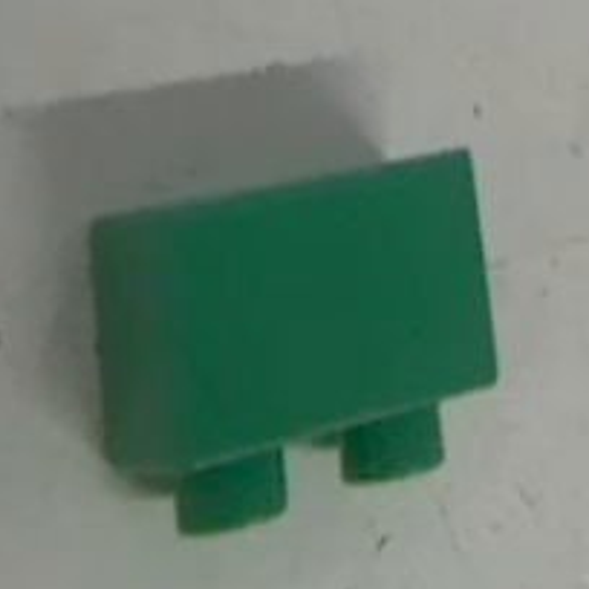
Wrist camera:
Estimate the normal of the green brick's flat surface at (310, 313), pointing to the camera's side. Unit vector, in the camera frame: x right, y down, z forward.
[0.45, -0.06, -0.89]
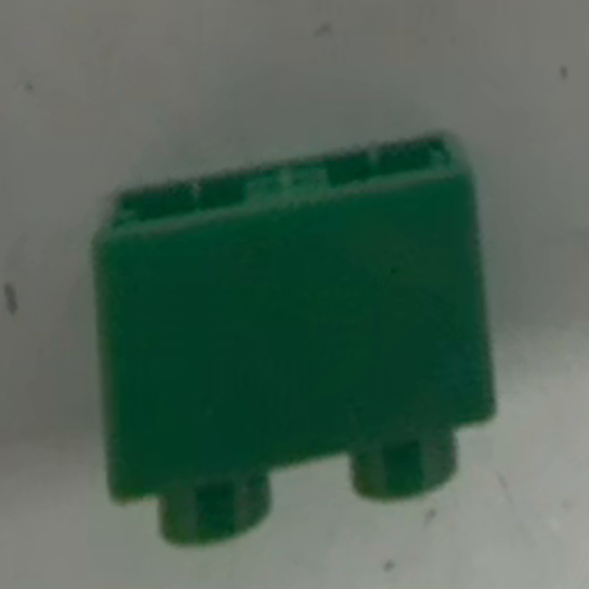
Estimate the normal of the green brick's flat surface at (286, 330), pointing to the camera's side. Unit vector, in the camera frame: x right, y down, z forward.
[0.04, 0.26, -0.97]
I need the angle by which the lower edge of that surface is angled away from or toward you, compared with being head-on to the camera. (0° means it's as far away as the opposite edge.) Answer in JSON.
{"direction": "away", "degrees": 16}
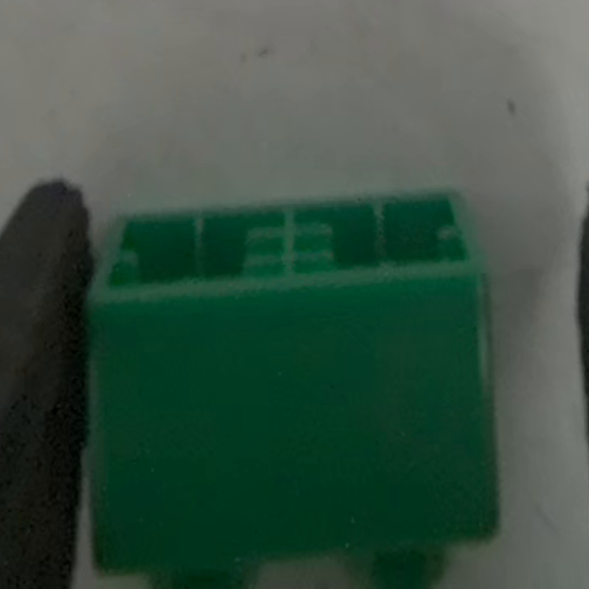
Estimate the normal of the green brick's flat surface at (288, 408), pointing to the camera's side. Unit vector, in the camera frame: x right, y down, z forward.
[0.00, 0.40, -0.92]
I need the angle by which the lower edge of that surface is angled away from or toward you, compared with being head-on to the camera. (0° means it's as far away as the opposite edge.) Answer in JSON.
{"direction": "away", "degrees": 27}
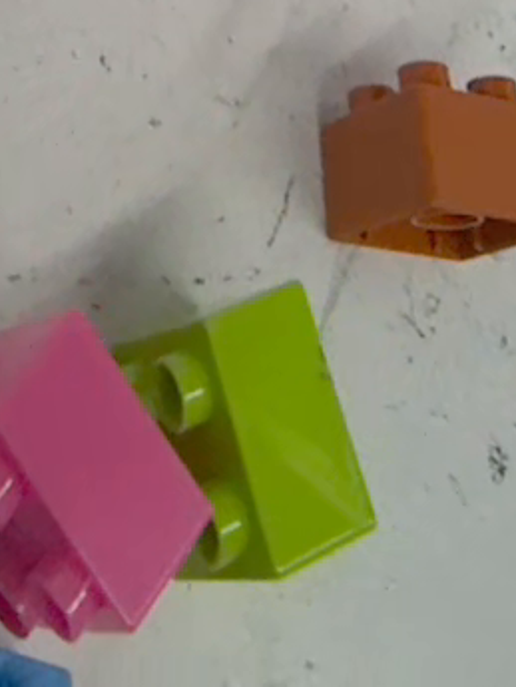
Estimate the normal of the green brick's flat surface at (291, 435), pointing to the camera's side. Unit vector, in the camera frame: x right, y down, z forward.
[0.54, -0.12, -0.83]
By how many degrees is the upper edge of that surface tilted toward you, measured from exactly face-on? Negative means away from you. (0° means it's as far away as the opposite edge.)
-6
